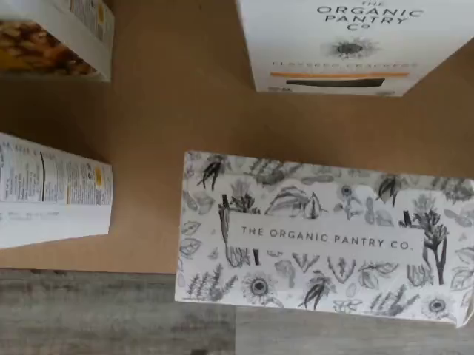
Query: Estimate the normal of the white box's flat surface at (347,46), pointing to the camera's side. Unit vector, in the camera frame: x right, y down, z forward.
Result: [-0.03, 1.00, -0.07]
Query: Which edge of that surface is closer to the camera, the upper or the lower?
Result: Upper.
